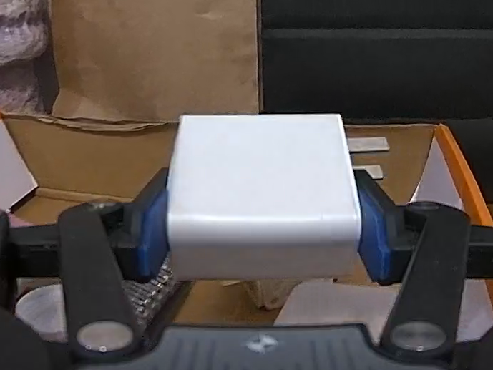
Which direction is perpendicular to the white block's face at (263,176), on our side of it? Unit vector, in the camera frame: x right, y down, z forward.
[0.01, -0.66, -0.75]

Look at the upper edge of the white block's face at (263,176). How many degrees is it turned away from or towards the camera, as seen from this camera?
43 degrees away from the camera

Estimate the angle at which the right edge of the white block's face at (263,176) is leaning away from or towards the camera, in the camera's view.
3 degrees away from the camera

